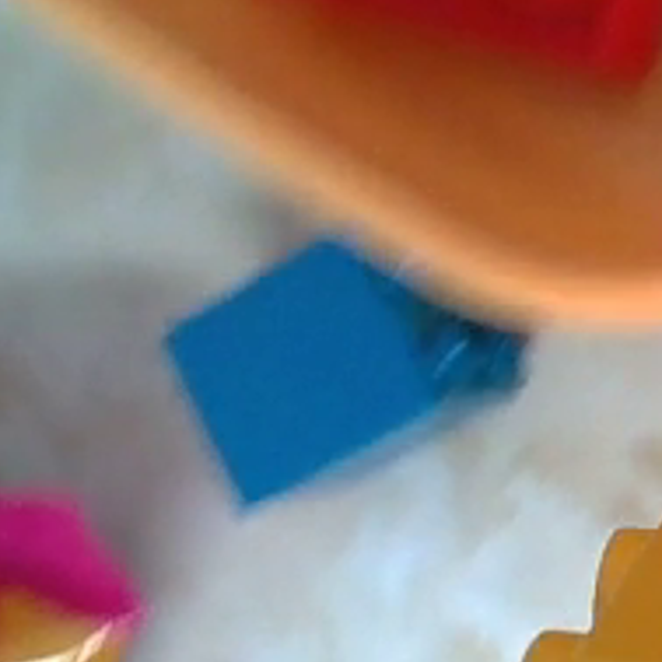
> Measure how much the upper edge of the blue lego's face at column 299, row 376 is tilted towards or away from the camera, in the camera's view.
4° towards the camera
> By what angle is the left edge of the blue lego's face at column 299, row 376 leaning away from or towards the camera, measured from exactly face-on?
33° away from the camera
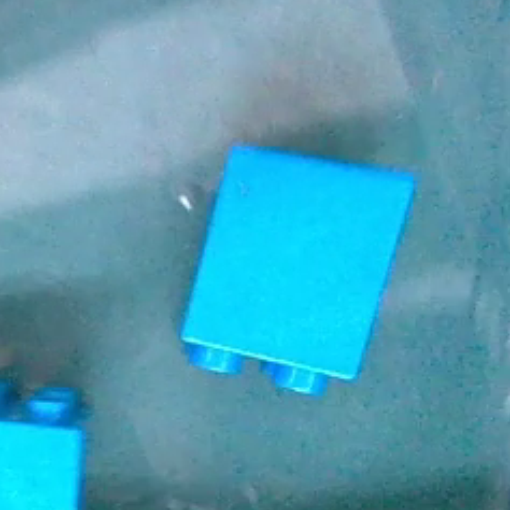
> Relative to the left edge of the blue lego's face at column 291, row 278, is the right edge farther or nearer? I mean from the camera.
Farther
